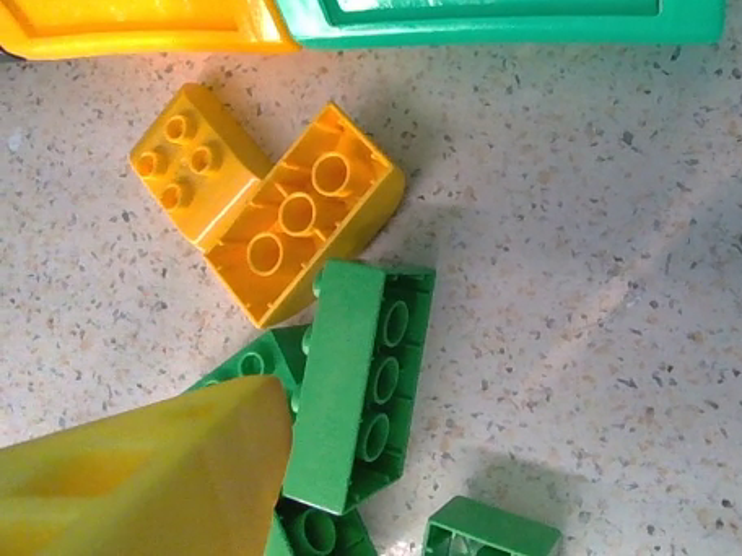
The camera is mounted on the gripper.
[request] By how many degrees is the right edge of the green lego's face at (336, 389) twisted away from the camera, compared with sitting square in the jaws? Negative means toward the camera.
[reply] -15
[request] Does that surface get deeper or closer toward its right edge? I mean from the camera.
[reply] Closer.
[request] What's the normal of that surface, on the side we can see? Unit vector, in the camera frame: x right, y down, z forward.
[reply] [-0.48, 0.02, -0.88]
